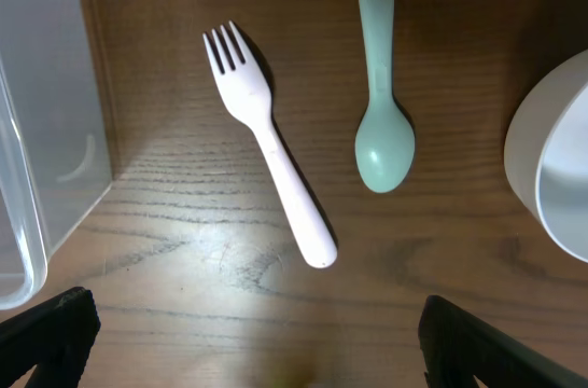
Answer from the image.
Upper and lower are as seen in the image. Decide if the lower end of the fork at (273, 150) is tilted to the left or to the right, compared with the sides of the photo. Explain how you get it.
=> Ends: lower (327, 266); upper (215, 27)
Result: to the right
